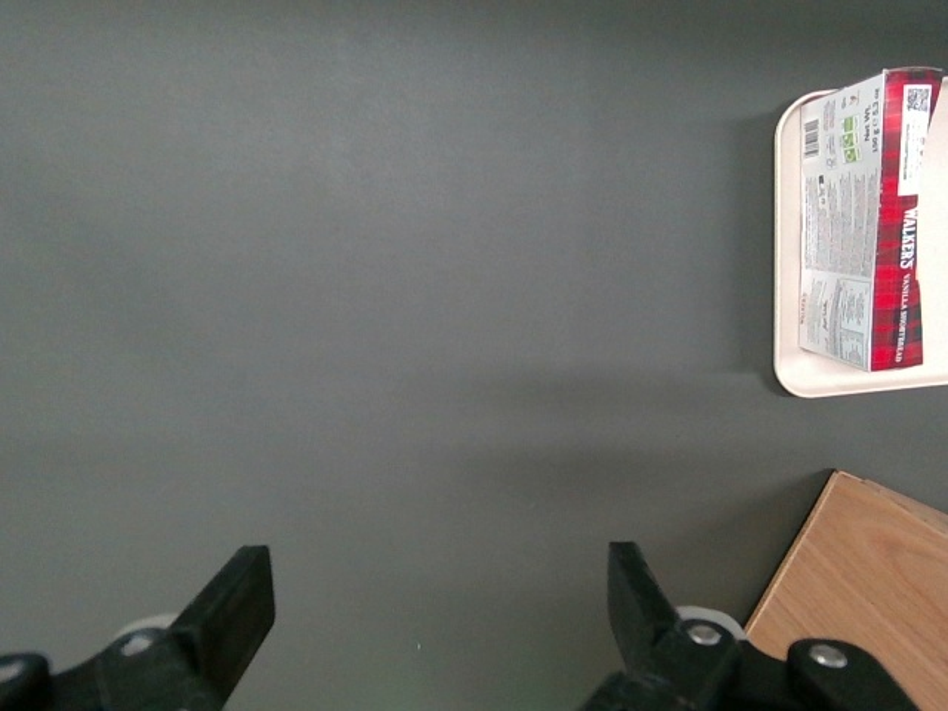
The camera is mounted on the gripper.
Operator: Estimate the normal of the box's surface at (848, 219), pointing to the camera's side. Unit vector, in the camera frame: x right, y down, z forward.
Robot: x=-0.99, y=0.09, z=0.06
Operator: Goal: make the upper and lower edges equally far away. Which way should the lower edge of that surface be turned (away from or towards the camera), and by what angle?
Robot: Turn it 4° towards the camera.
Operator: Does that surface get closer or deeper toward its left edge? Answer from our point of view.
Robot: Deeper.
